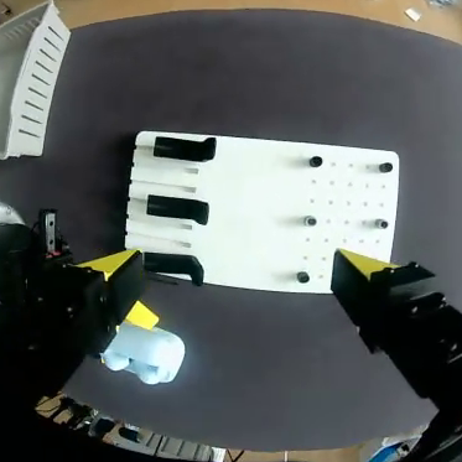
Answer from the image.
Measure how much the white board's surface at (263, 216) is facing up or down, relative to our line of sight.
5 degrees down
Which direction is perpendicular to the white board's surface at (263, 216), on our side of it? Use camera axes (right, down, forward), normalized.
x=-0.13, y=0.14, z=-0.98
